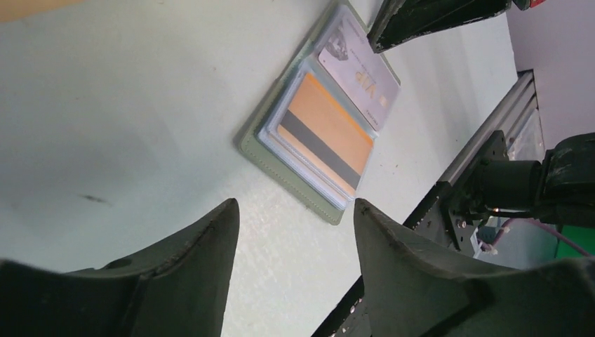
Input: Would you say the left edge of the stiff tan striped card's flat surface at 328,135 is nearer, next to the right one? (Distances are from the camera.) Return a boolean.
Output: true
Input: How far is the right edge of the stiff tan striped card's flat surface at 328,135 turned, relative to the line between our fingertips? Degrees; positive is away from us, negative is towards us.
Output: 38
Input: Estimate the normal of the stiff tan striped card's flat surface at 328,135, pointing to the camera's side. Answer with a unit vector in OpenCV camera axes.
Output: [0.60, -0.02, -0.80]
